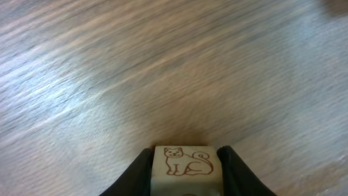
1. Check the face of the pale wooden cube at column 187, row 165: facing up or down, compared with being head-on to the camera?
up
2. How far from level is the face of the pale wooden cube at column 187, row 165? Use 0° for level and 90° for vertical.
85 deg
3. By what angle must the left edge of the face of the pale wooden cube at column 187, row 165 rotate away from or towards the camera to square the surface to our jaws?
turn it 2 deg away from the camera
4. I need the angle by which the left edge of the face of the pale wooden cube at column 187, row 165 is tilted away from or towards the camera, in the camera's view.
4 deg towards the camera
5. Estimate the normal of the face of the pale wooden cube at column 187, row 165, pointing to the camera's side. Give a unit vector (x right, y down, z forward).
[0.03, -0.96, -0.27]
